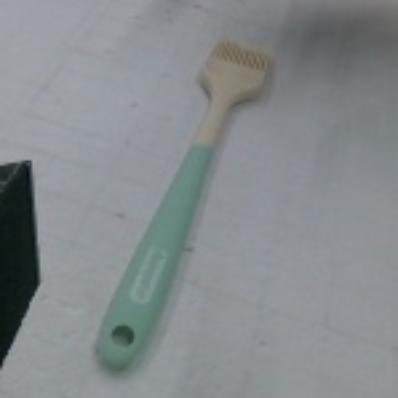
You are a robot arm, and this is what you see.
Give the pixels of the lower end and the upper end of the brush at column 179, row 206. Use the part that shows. column 112, row 370 and column 244, row 46
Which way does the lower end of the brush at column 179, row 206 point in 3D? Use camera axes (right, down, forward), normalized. (-0.25, 0.67, -0.70)
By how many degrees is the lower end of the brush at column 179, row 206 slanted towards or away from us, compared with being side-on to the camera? 48° towards us
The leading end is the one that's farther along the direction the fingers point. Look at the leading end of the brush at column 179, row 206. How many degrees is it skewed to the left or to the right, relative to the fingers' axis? 18° to the right
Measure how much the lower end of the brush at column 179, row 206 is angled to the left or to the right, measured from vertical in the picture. 22° to the left
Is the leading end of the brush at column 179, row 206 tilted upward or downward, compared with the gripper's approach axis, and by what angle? 24° upward
